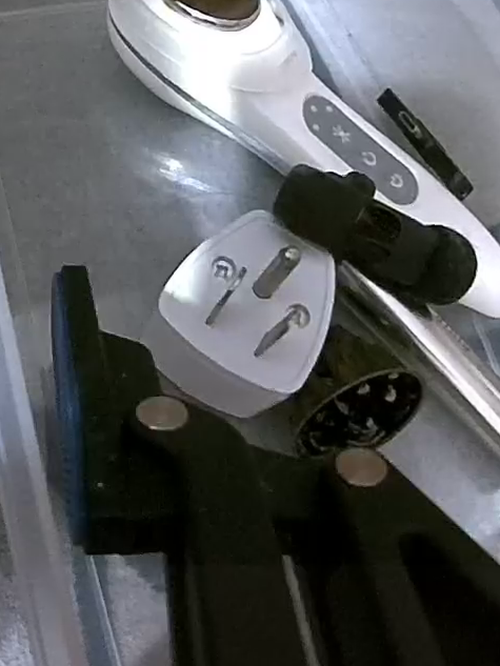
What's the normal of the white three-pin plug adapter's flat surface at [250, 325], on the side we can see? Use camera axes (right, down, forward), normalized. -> [0.27, -0.30, -0.91]
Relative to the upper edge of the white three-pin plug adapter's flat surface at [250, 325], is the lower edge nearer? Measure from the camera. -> Yes.
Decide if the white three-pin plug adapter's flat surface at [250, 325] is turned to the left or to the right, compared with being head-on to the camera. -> To the right.
